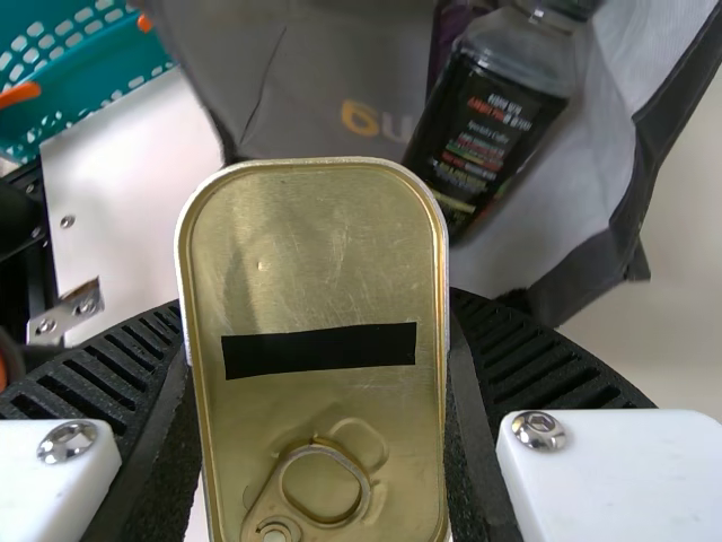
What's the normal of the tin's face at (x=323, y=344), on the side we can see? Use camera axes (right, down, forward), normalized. [0.09, 0.07, -0.99]
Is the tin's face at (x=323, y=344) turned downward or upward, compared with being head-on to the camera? down
